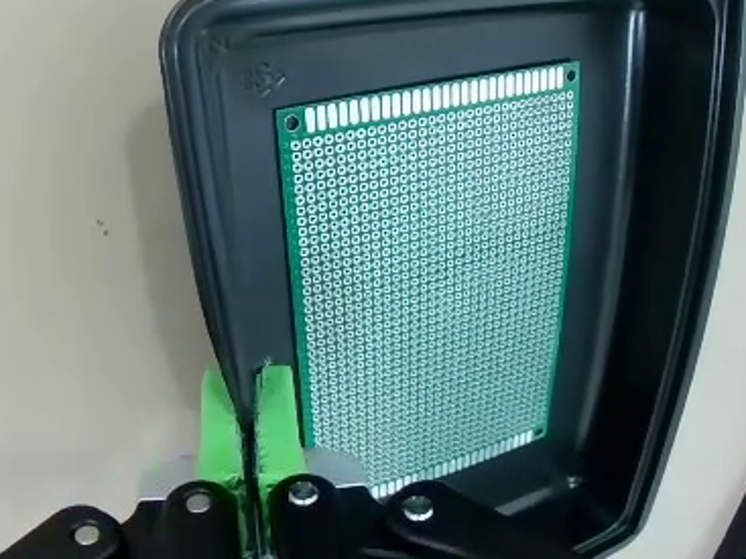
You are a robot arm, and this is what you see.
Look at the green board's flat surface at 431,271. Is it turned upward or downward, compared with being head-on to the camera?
Down
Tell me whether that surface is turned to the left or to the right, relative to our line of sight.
Right
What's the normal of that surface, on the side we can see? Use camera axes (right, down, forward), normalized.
(0.43, 0.45, -0.78)
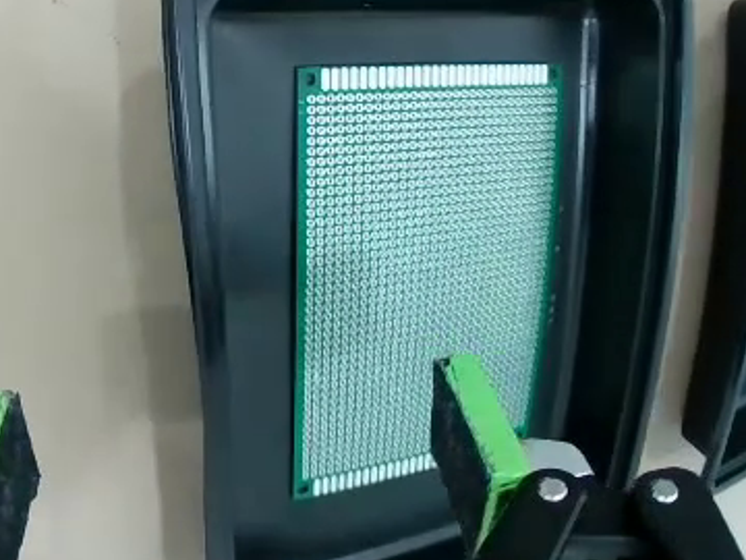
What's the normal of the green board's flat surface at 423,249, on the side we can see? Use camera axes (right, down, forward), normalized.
(0.45, 0.30, -0.84)
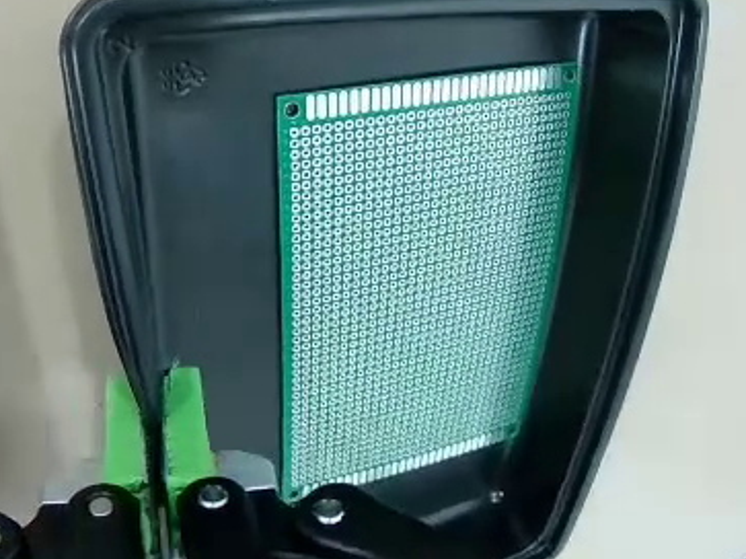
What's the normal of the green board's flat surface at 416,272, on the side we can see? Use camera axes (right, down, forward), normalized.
(0.38, 0.50, -0.78)
